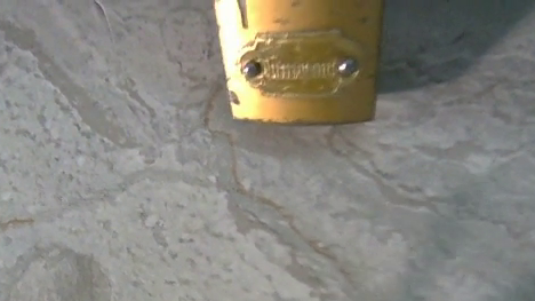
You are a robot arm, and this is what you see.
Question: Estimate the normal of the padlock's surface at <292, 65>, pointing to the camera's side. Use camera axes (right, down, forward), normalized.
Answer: (-0.17, 0.47, -0.86)

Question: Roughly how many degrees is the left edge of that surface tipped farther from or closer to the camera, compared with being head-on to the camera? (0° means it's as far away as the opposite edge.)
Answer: farther by 8 degrees

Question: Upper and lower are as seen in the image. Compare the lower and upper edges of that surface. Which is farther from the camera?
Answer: lower

